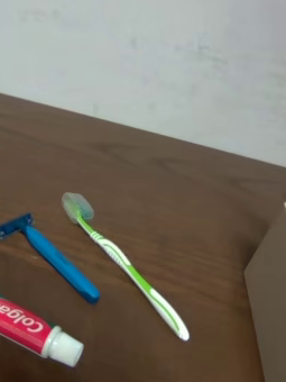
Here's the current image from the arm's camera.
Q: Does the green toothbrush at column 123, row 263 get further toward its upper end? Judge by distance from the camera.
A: yes
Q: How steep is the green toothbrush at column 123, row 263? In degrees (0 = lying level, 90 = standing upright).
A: 0 degrees
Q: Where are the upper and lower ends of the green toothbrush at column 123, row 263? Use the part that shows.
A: column 63, row 195 and column 188, row 337
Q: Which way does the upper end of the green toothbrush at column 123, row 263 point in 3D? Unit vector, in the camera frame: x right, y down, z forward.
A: x=-0.63, y=-0.56, z=0.54
